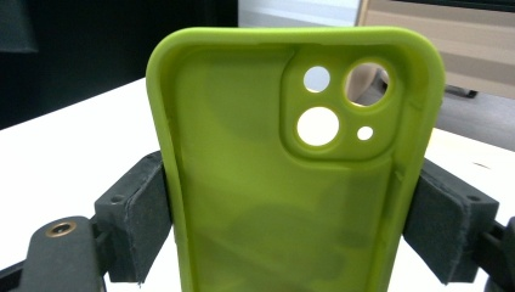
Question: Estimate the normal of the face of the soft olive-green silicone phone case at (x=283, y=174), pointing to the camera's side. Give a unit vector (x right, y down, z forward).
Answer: (-0.02, 0.32, -0.95)

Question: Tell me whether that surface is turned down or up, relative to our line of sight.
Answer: Down

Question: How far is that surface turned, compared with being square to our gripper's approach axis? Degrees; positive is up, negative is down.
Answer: -2

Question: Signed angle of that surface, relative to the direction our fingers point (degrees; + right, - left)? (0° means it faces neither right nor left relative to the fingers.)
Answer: -1

